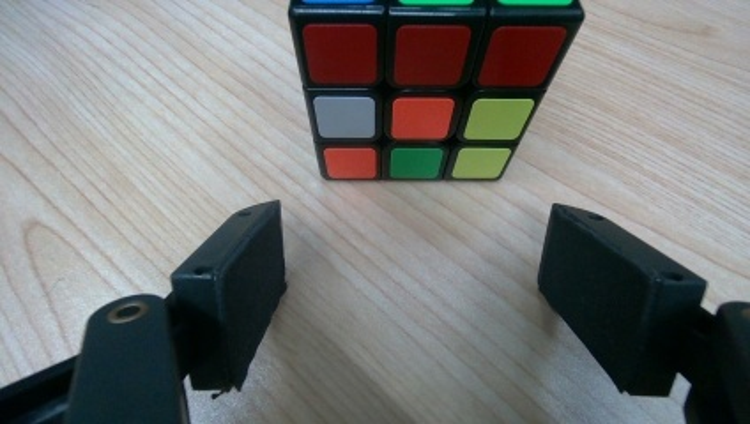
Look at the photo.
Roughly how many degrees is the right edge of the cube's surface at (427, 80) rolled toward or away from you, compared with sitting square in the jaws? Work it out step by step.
Normal (right, down, forward): (-0.01, 0.88, -0.48)
Line between the fingertips: (1.00, 0.01, 0.01)
Result: 0 degrees

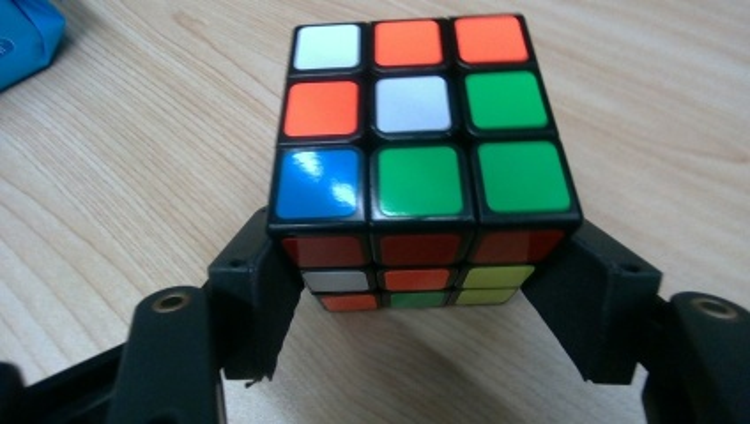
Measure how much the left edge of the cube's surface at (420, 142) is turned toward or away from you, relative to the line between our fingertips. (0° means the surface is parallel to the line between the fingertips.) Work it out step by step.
Normal (right, down, forward): (-0.05, -0.41, -0.91)
Line between the fingertips: (1.00, 0.01, 0.01)
Result: Away by 4 degrees

